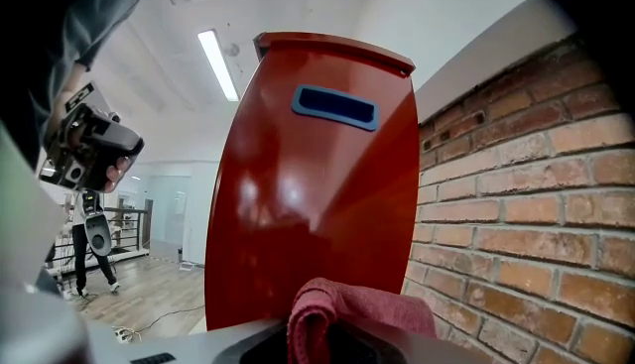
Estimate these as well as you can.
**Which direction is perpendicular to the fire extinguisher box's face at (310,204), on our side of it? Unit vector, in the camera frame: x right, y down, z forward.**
x=0.11, y=-0.26, z=-0.96

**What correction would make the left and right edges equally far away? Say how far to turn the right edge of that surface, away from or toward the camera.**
turn it toward the camera by 4°

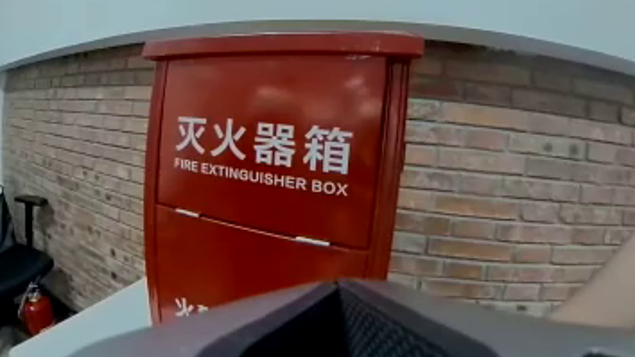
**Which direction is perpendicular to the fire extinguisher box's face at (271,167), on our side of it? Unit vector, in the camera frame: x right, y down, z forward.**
x=-0.28, y=0.15, z=-0.95

